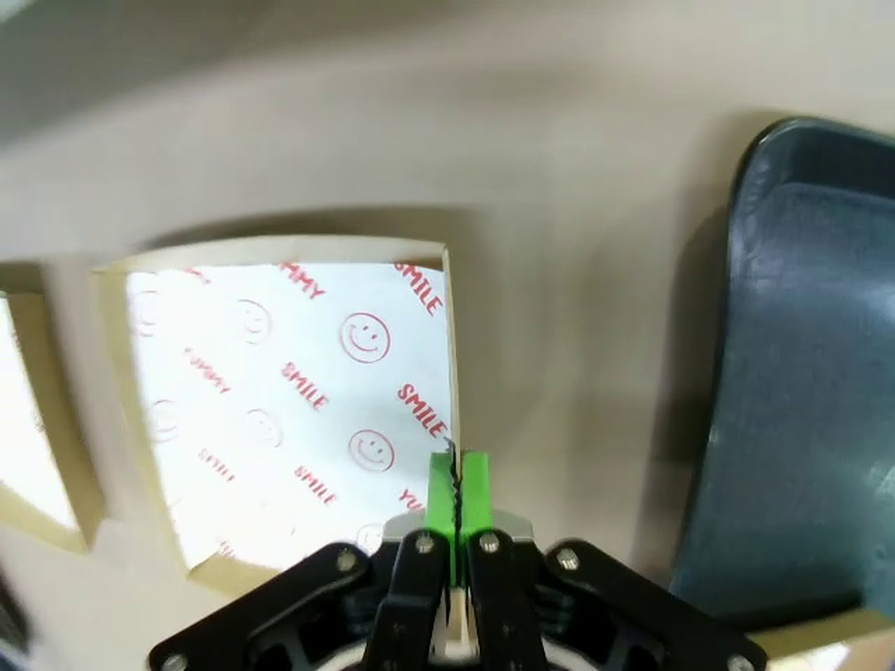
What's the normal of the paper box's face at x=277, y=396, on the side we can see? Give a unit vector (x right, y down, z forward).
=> (-0.13, 0.30, -0.94)
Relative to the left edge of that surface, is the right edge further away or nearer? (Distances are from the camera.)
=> Nearer
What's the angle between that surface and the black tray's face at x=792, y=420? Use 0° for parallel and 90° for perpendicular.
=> 1 degree
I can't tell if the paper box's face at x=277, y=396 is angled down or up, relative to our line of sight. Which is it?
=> Down
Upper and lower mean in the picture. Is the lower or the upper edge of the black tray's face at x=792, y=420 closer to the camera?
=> Upper
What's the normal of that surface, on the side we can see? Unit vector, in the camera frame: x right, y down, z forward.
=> (-0.11, 0.29, -0.95)
